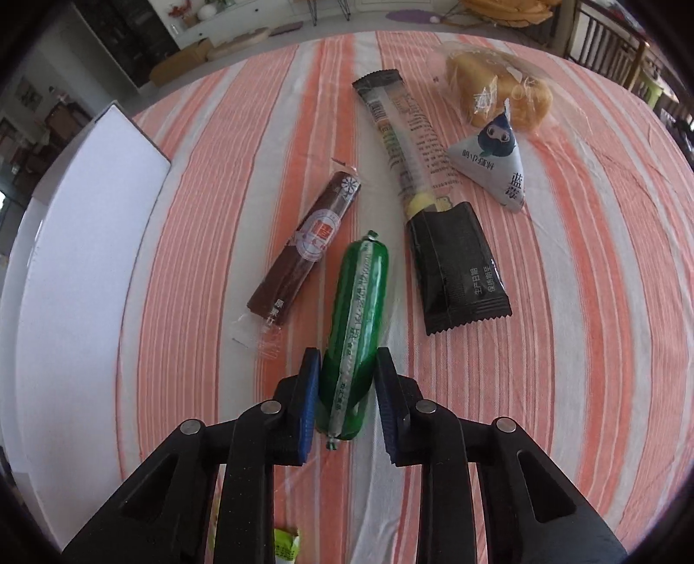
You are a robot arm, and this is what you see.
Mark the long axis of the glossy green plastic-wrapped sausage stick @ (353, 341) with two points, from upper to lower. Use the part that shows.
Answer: (371, 231) and (334, 449)
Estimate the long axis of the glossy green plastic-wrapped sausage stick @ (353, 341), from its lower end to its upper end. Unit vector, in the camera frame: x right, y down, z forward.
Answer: x=0.17, y=-0.95, z=0.26
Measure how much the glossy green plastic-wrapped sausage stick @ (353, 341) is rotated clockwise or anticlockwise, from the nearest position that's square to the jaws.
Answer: Clockwise by 11°.
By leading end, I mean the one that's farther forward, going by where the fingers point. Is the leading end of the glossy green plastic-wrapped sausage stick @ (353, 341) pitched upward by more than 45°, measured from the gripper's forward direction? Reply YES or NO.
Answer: YES
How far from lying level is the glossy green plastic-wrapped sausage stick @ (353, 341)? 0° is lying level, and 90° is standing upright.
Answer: 1°.
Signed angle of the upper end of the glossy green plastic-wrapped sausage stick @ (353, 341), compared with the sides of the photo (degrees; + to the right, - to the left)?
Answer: 10
